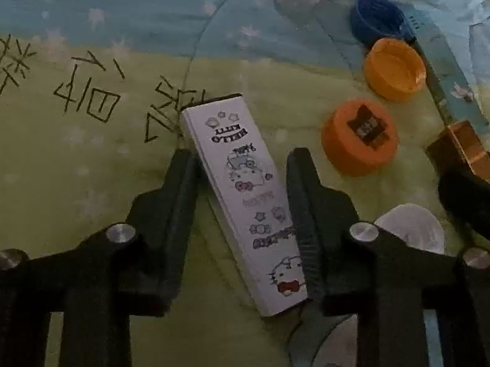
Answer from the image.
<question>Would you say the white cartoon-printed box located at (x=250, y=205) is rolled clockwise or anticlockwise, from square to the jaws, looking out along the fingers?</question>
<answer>Anticlockwise.</answer>
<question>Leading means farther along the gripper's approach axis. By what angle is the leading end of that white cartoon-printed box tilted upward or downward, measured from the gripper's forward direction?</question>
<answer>Upward by 45 deg.</answer>
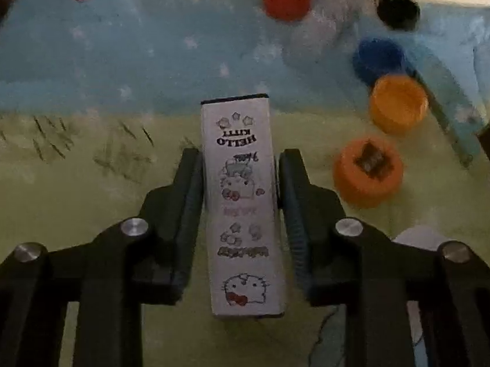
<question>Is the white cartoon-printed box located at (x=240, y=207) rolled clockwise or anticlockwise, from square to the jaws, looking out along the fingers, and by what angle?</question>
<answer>Anticlockwise by 6 deg.</answer>
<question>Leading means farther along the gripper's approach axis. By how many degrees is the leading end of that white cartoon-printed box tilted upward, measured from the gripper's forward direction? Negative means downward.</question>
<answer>51</answer>
